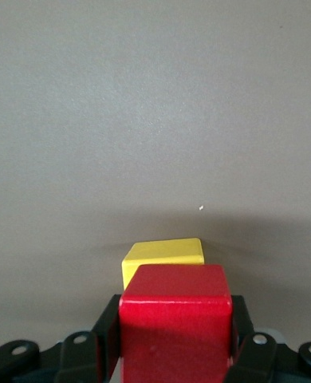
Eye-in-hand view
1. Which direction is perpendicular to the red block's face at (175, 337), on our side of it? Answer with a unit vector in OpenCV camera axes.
[-0.11, 0.07, -0.99]
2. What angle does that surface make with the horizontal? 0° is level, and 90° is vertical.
1 deg
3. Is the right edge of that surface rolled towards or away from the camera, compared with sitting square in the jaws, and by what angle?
1 deg away from the camera
